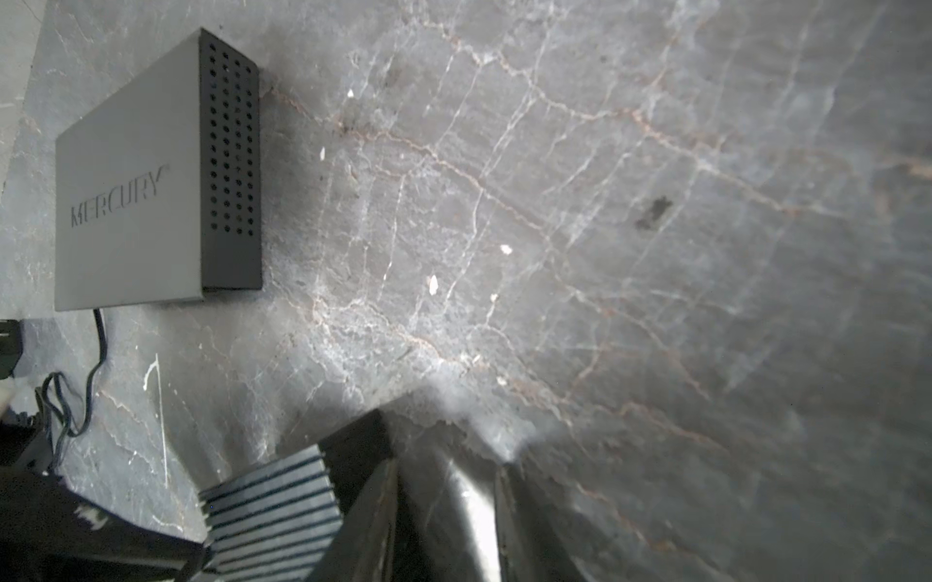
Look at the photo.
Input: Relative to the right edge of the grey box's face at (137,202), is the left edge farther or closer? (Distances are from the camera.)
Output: farther
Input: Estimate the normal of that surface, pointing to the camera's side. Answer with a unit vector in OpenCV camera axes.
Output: (-0.40, -0.02, -0.92)
